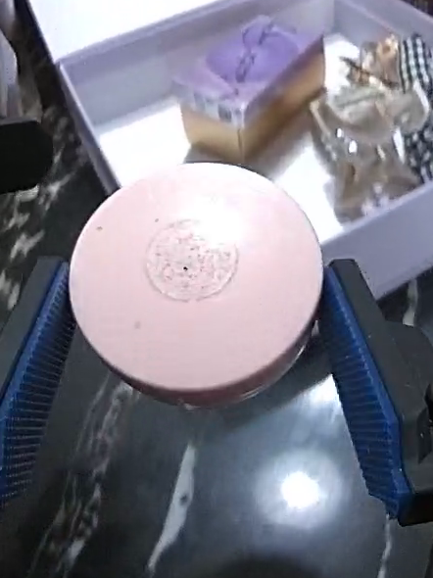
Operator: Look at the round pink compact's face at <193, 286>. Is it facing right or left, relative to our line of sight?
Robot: left
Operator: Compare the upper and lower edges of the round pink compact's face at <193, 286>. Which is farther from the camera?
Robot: the upper edge
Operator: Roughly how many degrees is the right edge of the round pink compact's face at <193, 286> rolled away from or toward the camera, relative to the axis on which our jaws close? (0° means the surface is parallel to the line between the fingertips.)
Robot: 7° toward the camera
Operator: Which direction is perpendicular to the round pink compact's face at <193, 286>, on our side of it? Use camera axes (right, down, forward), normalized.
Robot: x=-0.10, y=-0.37, z=-0.93
